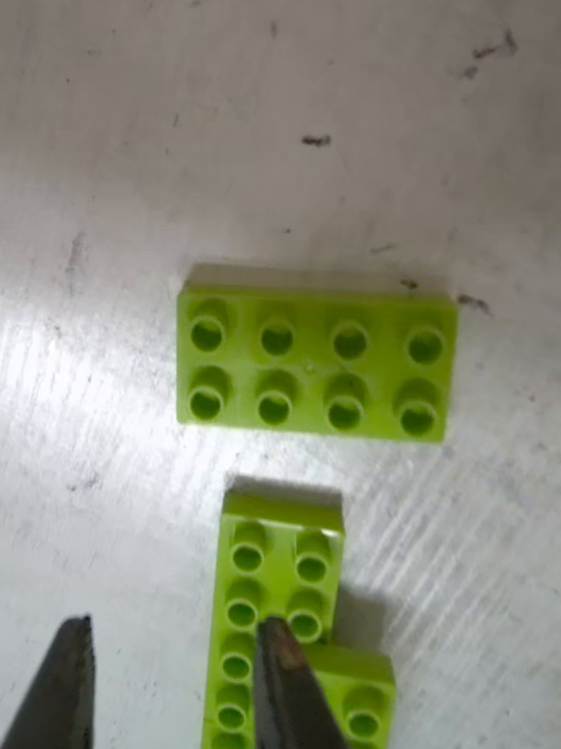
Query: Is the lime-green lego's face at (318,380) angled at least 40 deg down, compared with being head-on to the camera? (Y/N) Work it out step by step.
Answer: Normal (right, down, forward): [0.01, 0.35, -0.93]
Result: N
